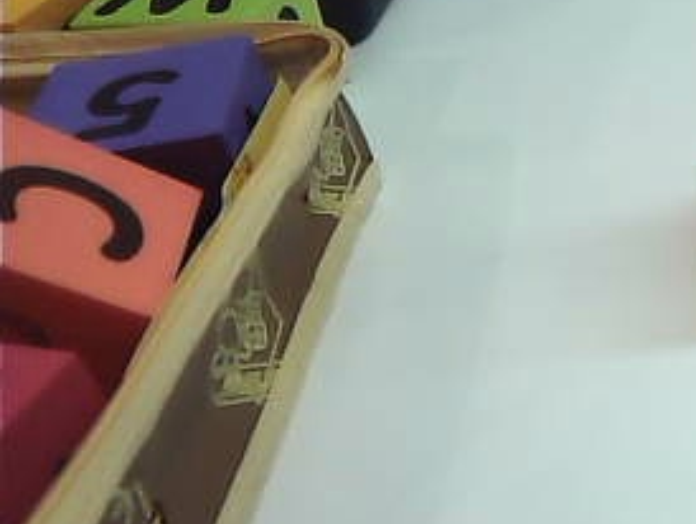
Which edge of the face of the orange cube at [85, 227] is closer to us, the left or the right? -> The left edge.
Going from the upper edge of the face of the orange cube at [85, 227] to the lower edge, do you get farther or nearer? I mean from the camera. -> Nearer.
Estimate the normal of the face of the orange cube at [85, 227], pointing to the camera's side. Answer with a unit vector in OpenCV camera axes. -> x=0.39, y=-0.70, z=-0.60
